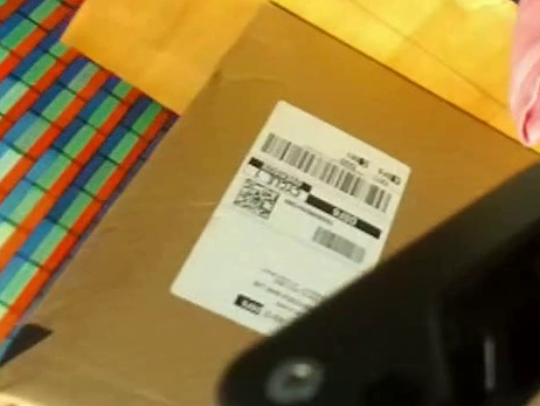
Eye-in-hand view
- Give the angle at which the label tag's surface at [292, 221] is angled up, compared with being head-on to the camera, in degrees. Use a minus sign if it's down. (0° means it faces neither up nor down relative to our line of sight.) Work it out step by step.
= Normal (right, down, forward): [0.27, -0.54, -0.80]
Result: 33
